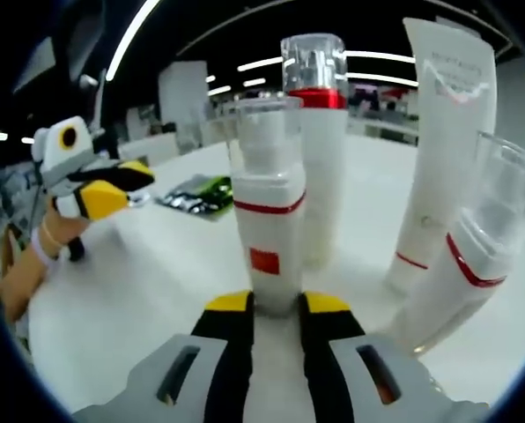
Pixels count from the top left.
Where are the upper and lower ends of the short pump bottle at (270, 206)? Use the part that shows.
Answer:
(264, 96) and (278, 315)
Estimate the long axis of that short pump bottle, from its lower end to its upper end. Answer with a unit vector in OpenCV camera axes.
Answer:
[-0.08, -0.89, -0.44]
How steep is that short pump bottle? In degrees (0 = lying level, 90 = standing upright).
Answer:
85°
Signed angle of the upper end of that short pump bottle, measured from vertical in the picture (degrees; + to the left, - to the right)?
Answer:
4
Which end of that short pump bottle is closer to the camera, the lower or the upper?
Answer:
Upper
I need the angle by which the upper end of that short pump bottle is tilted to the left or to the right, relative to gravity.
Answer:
Right by 1°
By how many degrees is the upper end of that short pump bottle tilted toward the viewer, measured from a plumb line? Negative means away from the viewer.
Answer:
-5
